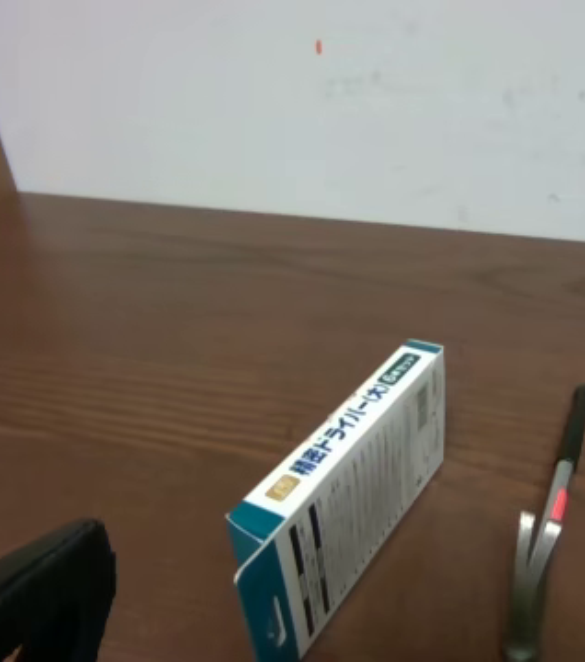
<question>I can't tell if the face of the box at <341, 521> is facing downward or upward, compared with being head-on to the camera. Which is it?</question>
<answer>Down</answer>
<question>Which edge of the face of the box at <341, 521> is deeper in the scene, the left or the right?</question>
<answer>Right</answer>
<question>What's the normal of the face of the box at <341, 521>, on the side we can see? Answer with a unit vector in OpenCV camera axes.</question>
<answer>x=0.78, y=0.22, z=-0.59</answer>
